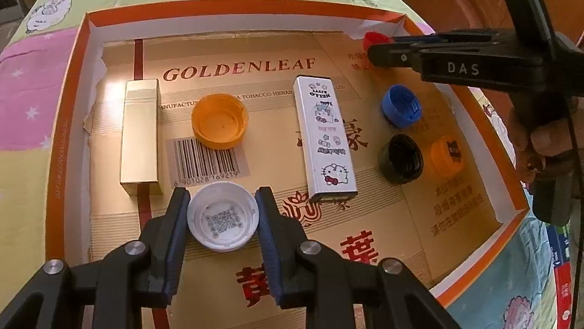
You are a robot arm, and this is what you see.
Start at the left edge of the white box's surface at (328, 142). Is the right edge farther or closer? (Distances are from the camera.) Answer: farther
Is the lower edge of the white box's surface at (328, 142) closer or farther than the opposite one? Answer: closer
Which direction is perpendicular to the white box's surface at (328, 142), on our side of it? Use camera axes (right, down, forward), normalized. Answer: x=0.29, y=-0.44, z=-0.85
